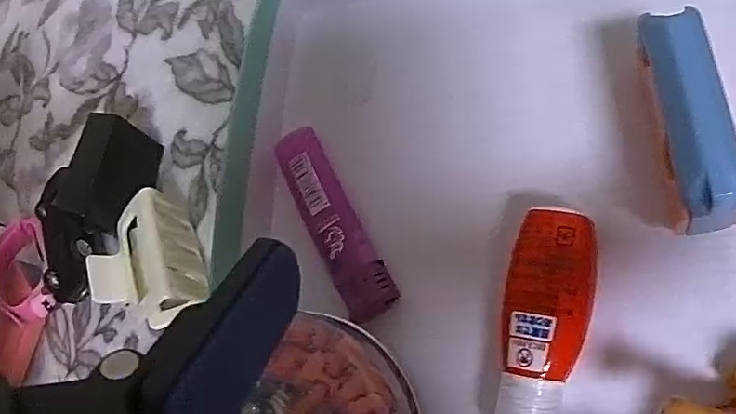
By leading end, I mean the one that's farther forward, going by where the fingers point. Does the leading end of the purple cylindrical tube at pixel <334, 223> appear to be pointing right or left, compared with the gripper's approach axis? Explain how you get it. Ends: upper <291, 132>; lower <382, 312>
Axis, lower to upper (right, down, forward): x=-0.43, y=-0.79, z=0.44
Fingers: x=0.26, y=-0.47, z=0.85
Result: Left.
